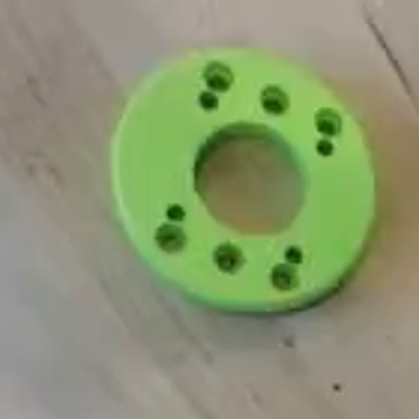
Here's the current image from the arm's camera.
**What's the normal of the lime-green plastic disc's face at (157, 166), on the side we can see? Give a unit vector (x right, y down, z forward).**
(0.06, -0.19, -0.98)

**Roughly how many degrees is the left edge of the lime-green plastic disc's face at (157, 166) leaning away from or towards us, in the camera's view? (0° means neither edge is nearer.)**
towards by 2 degrees

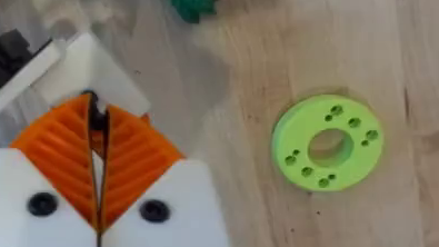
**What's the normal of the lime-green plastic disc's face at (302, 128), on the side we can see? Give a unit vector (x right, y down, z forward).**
(0.17, 0.31, -0.94)

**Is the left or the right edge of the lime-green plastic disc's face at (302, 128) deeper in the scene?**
right

